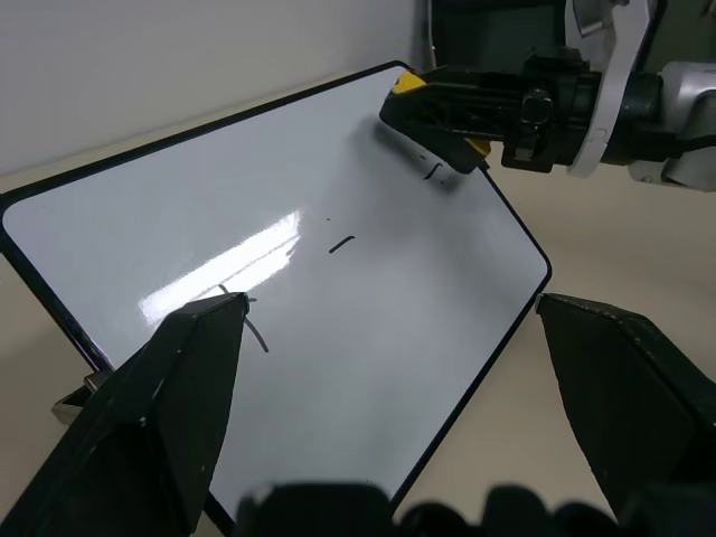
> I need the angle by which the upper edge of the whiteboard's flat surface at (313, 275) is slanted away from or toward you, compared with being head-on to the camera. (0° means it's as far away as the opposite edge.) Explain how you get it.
Normal (right, down, forward): (0.51, -0.34, -0.79)
Result: Away from me by 21 degrees
